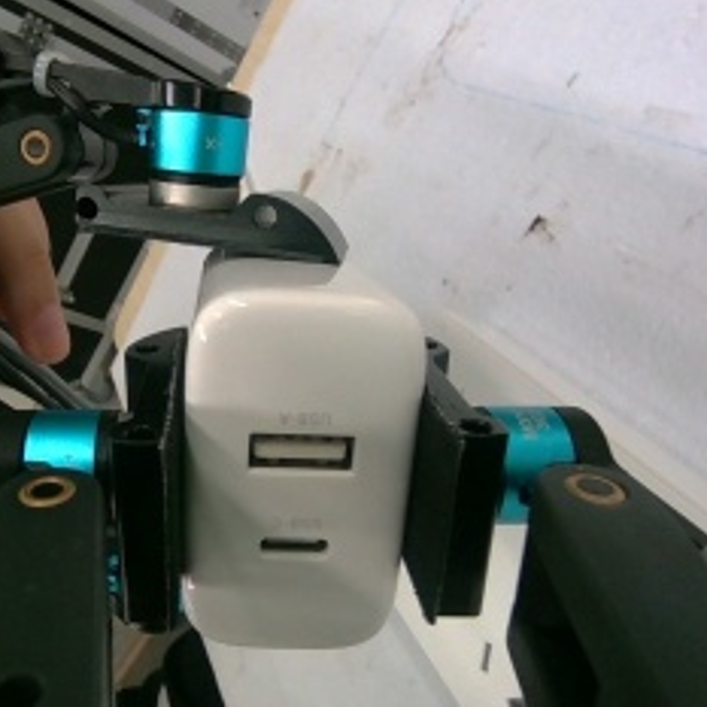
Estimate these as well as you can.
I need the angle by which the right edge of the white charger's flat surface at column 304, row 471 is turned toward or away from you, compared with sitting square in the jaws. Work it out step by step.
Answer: Normal (right, down, forward): (0.19, 0.25, -0.95)
Line between the fingertips: (0.98, 0.00, 0.22)
Result: toward me by 1 degree
